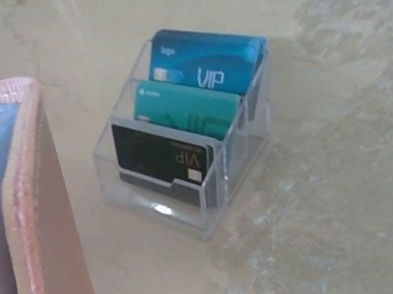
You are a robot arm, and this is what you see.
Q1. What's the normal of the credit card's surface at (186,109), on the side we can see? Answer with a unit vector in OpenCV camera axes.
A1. [-0.51, 0.03, -0.86]

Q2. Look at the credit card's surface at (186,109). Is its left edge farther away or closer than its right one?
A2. Farther away

